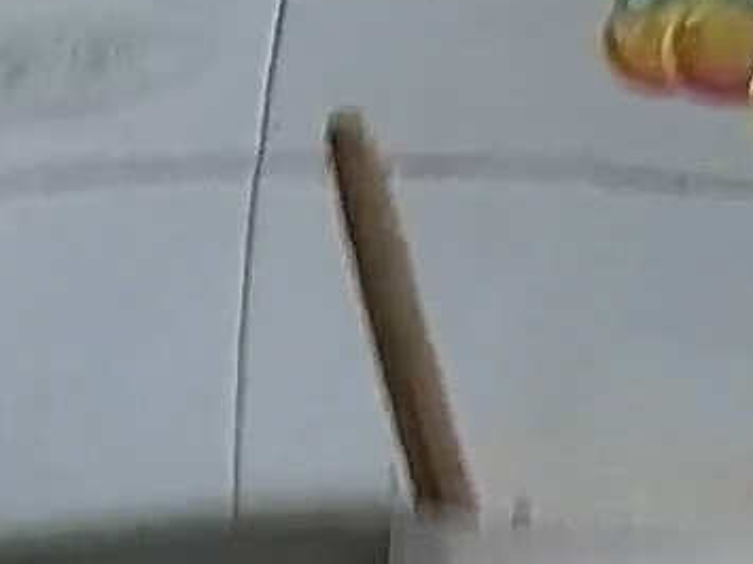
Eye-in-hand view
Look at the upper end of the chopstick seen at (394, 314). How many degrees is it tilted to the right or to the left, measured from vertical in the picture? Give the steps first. Ends: upper (346, 110); lower (450, 519)
Result: 14 degrees left
